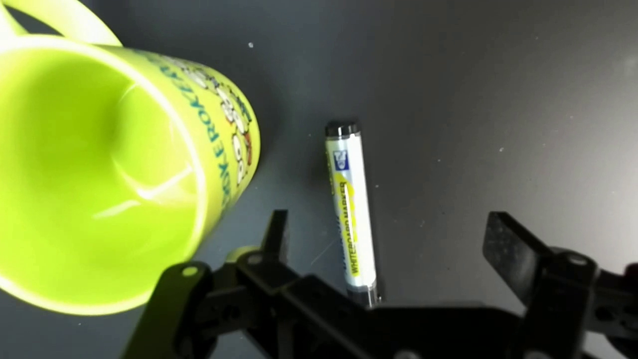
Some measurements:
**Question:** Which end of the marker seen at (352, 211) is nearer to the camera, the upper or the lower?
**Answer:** upper

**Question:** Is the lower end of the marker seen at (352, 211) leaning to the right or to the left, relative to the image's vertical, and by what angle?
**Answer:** right by 8 degrees

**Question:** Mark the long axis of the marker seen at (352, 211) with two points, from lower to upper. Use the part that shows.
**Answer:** (365, 307) and (339, 120)

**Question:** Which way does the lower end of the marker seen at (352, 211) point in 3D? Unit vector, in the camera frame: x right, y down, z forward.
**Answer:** (0.15, 0.95, 0.27)

